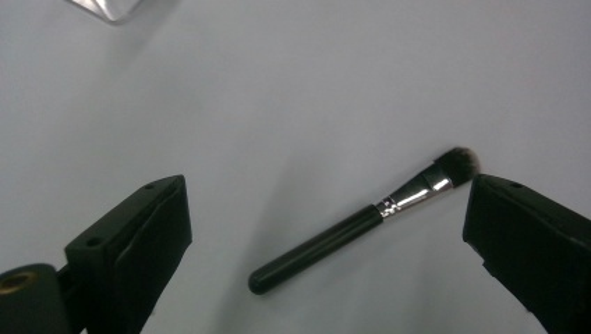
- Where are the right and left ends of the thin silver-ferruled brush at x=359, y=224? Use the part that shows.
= x=475, y=155 and x=249, y=287
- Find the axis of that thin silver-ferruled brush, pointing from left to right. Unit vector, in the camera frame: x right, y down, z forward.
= [0.87, -0.45, 0.19]
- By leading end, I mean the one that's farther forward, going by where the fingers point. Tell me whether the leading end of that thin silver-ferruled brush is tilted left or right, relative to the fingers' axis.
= Right.
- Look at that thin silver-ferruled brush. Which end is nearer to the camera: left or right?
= Left.
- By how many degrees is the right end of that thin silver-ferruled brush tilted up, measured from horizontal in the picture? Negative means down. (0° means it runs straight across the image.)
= 30
